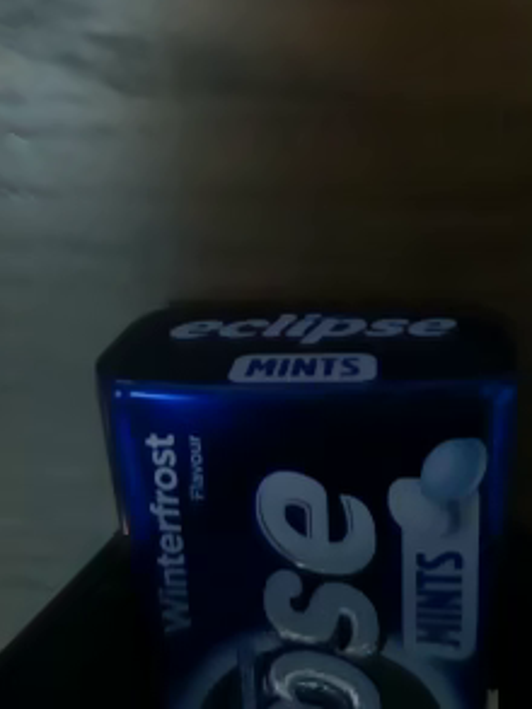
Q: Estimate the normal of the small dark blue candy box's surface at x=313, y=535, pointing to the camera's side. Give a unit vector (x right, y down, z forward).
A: x=-0.16, y=0.37, z=-0.91
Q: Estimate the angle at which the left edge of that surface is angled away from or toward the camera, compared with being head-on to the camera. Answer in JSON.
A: {"direction": "away", "degrees": 7}
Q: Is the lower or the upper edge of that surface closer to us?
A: upper
